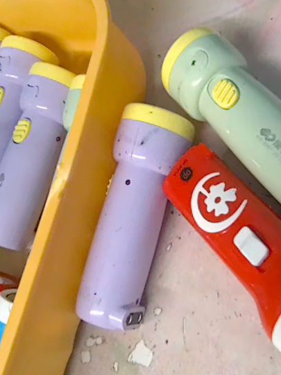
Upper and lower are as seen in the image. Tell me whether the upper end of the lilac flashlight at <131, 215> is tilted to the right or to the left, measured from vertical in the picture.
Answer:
to the right
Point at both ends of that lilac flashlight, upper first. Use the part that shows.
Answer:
<157, 107> and <103, 328>
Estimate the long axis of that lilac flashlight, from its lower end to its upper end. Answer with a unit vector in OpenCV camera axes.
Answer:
(0.26, -0.97, 0.03)
